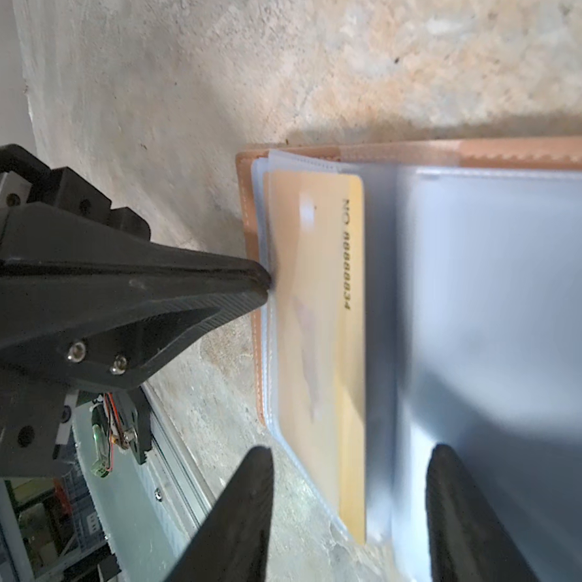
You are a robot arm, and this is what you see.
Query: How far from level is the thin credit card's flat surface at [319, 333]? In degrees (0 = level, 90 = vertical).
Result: 10 degrees
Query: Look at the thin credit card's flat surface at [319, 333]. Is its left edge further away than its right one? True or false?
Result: true
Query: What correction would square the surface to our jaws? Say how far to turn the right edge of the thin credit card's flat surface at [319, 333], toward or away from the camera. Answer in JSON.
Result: {"turn": "away", "degrees": 58}
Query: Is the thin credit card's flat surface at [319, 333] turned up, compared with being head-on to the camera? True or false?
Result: false
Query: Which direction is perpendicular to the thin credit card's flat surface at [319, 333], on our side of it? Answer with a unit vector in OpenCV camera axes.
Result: (-0.89, 0.18, -0.41)
